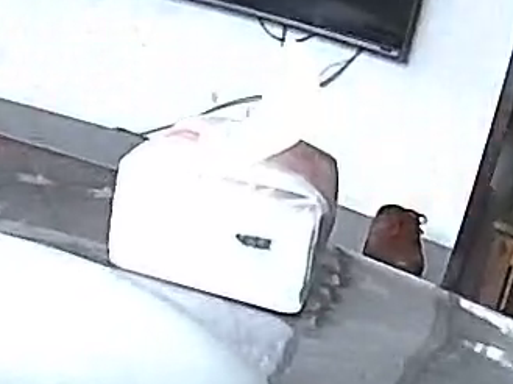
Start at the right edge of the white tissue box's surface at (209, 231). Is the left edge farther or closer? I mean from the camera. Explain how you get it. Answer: Normal (right, down, forward): x=-0.14, y=0.08, z=-0.99
Result: farther
